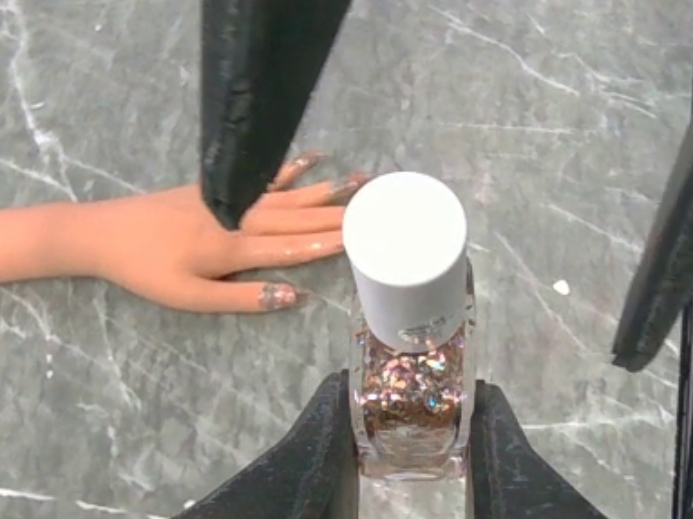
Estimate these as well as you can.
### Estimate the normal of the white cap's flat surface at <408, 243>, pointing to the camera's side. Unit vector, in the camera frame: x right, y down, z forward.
x=-0.08, y=-0.32, z=-0.95

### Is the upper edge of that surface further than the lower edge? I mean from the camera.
yes

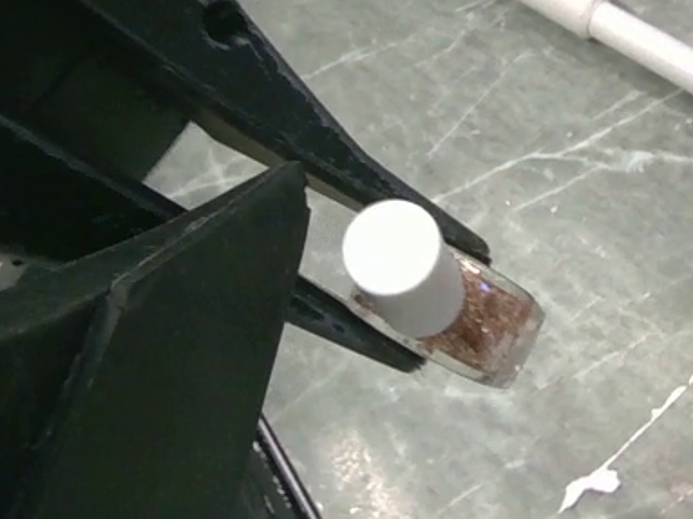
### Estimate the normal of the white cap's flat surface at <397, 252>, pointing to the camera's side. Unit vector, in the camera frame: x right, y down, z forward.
x=-0.29, y=-0.26, z=-0.92

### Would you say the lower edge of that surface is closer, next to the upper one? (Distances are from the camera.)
yes

